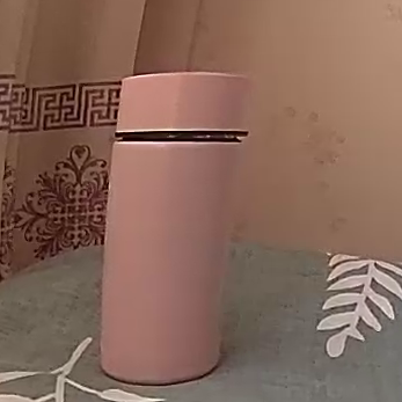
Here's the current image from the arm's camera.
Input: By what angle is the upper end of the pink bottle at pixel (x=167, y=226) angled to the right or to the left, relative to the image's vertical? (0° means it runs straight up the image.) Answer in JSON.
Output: {"direction": "right", "degrees": 7}
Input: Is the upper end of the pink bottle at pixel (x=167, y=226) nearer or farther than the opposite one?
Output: nearer
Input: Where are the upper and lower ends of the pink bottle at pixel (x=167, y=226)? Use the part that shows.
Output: (x=191, y=72) and (x=154, y=384)
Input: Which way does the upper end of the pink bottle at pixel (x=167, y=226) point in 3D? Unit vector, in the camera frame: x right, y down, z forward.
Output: x=0.09, y=-0.99, z=-0.13
